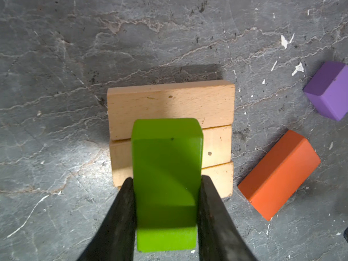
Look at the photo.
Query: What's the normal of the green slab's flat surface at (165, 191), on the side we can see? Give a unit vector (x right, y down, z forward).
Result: x=0.08, y=0.49, z=-0.87
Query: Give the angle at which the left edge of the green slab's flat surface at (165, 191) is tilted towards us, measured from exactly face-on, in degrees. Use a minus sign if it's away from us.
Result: 3
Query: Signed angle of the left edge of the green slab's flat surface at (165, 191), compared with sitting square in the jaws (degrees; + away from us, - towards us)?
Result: -2
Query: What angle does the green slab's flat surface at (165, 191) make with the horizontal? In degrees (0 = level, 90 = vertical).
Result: 12 degrees
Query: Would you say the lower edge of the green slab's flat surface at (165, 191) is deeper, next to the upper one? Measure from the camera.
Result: Yep
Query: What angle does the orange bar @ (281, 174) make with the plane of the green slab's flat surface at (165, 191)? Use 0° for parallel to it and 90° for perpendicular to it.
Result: 11 degrees
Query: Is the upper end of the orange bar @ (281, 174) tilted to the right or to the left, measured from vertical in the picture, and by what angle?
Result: 40 degrees to the right
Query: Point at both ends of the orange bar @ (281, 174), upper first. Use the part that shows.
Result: (308, 140) and (253, 207)
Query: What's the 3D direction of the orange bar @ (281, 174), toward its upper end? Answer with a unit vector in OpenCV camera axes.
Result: x=0.68, y=-0.72, z=-0.12
